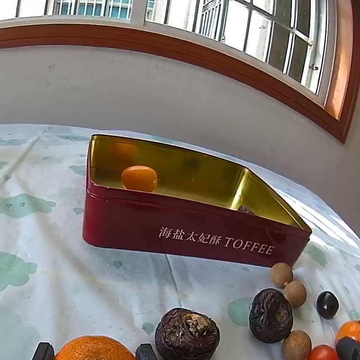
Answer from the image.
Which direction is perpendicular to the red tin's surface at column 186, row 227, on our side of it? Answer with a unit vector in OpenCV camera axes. (0.28, 0.37, -0.89)
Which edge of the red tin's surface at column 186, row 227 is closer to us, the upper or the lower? Upper
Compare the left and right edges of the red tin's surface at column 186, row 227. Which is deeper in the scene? Right
